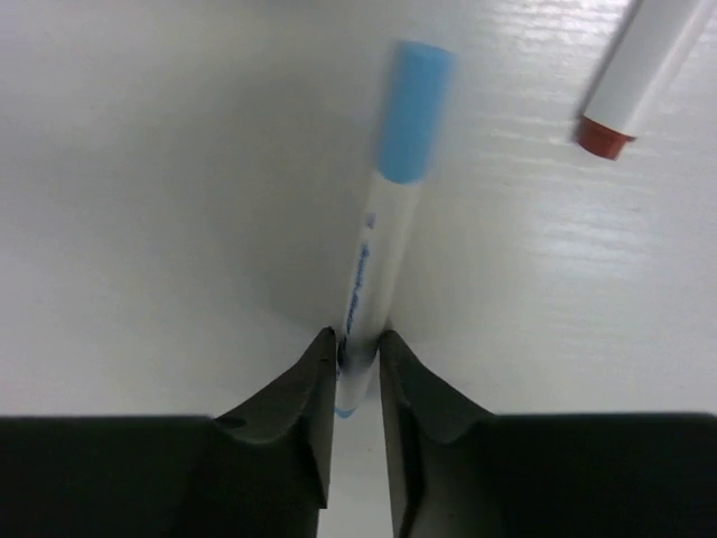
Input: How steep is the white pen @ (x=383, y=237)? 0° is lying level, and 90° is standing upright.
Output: 0°
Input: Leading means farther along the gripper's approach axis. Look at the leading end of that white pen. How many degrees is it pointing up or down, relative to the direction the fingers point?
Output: 75° up
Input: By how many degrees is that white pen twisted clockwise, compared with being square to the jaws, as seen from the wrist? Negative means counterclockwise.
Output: 11
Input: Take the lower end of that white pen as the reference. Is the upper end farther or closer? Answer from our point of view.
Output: Closer
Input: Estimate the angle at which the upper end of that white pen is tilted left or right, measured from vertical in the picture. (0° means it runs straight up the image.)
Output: 13° right
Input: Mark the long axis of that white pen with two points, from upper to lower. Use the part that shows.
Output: (x=428, y=44) and (x=341, y=416)
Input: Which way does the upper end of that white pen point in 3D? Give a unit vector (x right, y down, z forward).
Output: [0.17, -0.82, -0.54]
